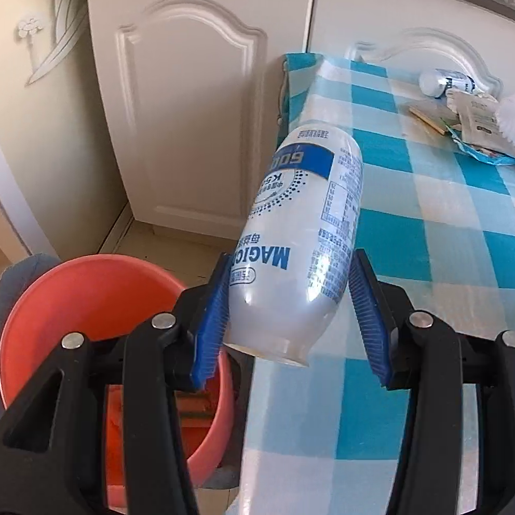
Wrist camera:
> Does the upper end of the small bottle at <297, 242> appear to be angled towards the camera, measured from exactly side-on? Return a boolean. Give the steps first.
Ends: upper <323, 123>; lower <269, 359>
Axis, lower to upper (right, down, forward): x=0.26, y=-0.91, z=0.33
Result: False
